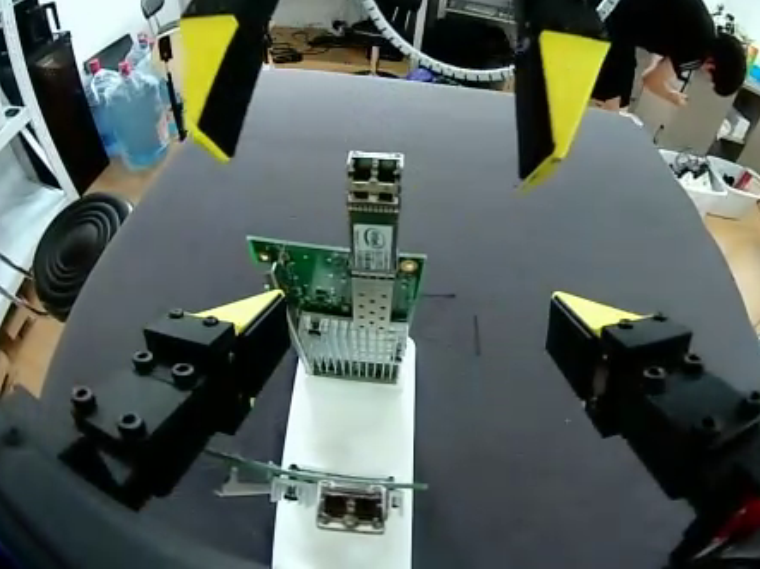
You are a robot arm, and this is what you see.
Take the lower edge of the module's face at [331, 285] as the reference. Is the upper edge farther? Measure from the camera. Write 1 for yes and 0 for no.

0

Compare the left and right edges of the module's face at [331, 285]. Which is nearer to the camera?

right

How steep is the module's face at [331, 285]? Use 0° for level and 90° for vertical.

84 deg

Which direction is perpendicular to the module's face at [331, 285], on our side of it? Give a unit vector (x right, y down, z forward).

[-0.09, 0.78, -0.62]

